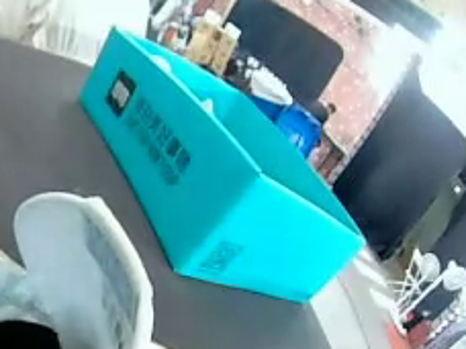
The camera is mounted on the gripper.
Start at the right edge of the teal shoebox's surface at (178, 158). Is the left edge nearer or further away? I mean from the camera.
Further away
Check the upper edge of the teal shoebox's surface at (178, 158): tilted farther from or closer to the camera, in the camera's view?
Farther
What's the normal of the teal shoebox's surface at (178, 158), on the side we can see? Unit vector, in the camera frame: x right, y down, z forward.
x=-0.61, y=-0.27, z=-0.75
